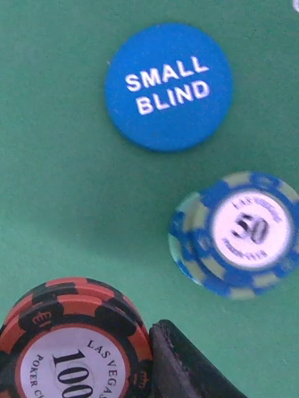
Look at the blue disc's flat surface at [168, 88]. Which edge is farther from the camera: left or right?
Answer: right
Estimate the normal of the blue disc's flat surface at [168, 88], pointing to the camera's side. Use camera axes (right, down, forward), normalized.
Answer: x=0.16, y=-0.01, z=-0.99
